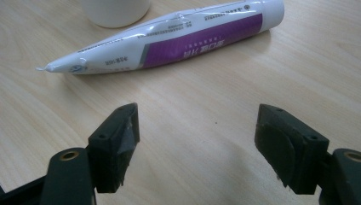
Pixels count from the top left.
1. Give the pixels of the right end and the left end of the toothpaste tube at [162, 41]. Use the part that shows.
[283, 8] and [41, 75]
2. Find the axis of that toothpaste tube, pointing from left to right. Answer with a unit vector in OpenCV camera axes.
[0.93, -0.32, 0.17]
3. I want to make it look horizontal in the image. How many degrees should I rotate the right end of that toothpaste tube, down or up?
turn it down by 15 degrees
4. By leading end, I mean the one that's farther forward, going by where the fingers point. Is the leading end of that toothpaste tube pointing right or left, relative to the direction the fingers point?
right
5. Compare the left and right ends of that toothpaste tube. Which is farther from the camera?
the right end
